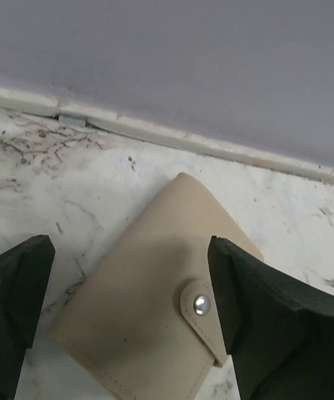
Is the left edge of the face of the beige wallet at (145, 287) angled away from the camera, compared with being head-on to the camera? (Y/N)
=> N
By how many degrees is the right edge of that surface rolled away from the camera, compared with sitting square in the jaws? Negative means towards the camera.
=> 20
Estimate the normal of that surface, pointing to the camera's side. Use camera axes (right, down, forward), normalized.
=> (0.41, -0.29, -0.87)
